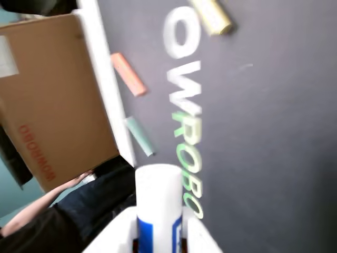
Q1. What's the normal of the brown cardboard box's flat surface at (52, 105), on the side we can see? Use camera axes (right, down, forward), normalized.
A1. (0.62, 0.29, -0.73)

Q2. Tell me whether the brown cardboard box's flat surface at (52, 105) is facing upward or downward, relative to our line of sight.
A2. Downward.

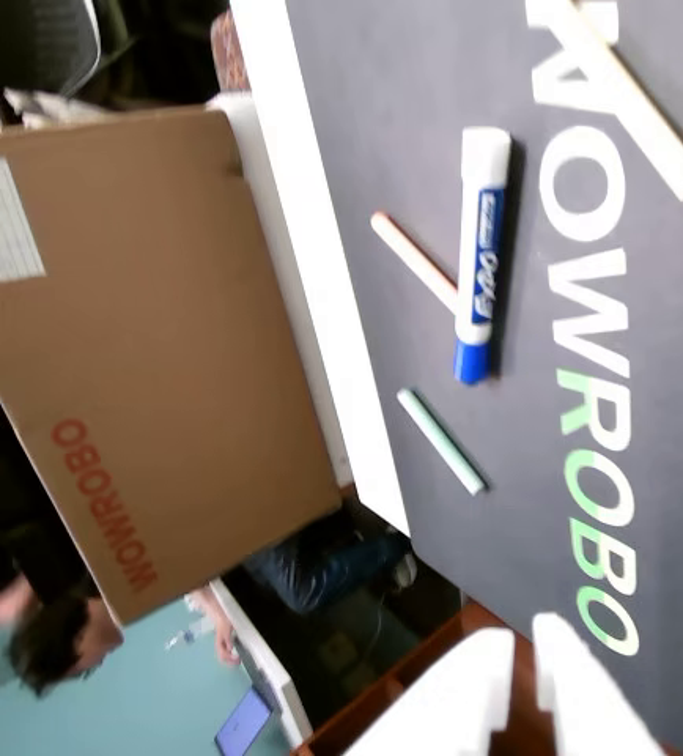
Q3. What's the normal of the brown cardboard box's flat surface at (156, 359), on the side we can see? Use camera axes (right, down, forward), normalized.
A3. (0.47, 0.21, -0.86)

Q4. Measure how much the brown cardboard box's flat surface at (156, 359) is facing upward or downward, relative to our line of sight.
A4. Downward by 11°.

